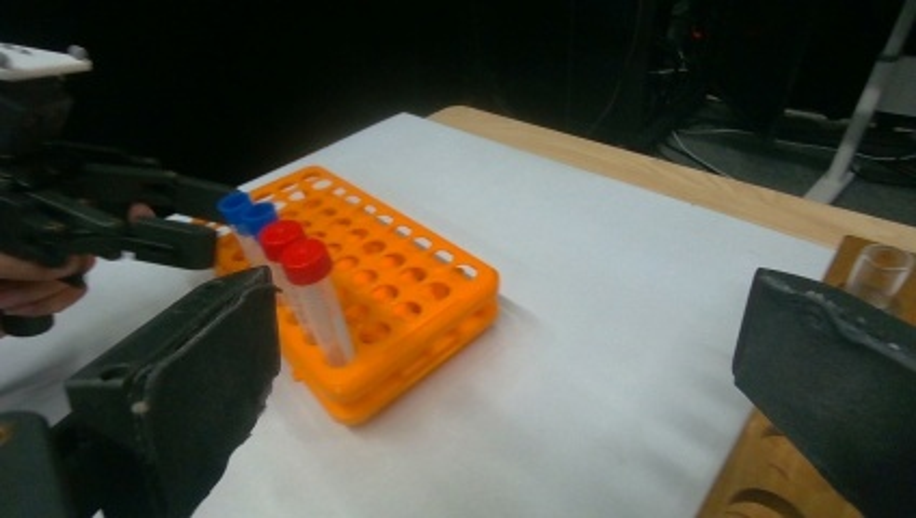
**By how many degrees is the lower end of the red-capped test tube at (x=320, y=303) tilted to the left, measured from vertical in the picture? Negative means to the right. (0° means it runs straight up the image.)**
-20

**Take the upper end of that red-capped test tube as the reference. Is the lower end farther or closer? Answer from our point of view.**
farther

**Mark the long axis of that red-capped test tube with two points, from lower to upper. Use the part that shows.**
(x=343, y=365) and (x=297, y=241)

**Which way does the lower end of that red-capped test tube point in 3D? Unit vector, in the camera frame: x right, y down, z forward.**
[0.05, 0.73, 0.68]

